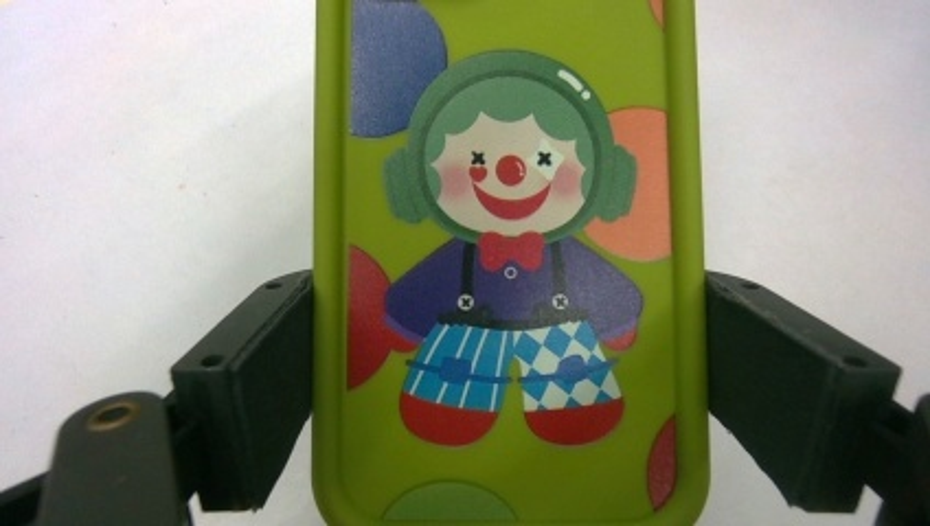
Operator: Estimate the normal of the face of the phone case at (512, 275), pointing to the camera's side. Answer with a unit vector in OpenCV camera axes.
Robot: [0.02, -0.04, -1.00]
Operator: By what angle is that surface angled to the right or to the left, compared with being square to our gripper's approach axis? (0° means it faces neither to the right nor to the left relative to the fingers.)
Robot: Right by 1°.
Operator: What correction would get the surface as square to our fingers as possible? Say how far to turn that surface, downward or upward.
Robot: Turn it down by 20°.
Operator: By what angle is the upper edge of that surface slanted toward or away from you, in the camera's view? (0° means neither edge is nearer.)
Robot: Away by 1°.
